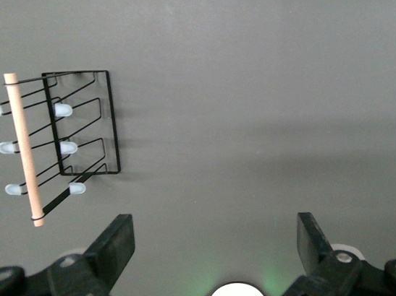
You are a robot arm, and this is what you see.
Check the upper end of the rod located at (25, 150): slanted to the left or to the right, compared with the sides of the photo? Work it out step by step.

Ends: upper (10, 73); lower (40, 226)
Result: left

